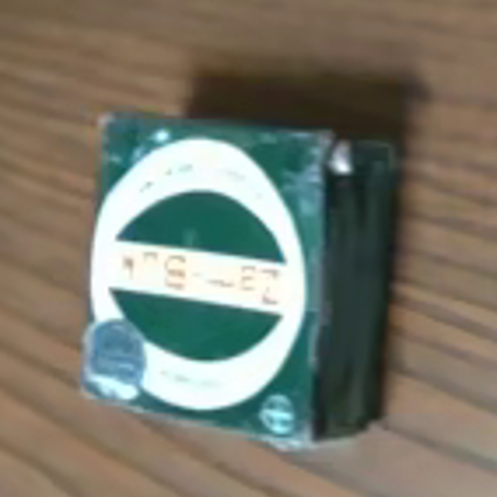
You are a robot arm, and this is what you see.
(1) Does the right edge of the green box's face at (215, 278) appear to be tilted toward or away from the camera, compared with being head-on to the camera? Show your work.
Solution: Normal (right, down, forward): (-0.61, 0.03, -0.79)
Result: toward
